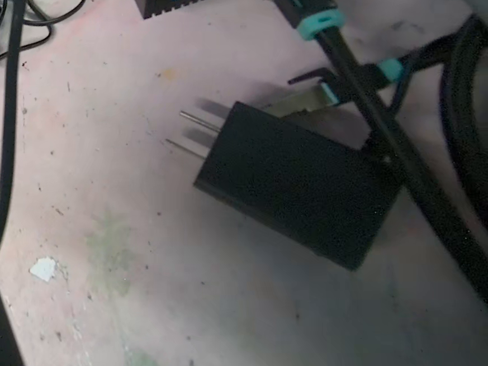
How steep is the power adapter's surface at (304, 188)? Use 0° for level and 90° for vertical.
6 degrees
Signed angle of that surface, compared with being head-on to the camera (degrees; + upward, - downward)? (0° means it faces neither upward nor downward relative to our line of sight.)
4
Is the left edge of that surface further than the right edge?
no
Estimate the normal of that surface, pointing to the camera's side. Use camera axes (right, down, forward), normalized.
(0.10, -0.07, -0.99)
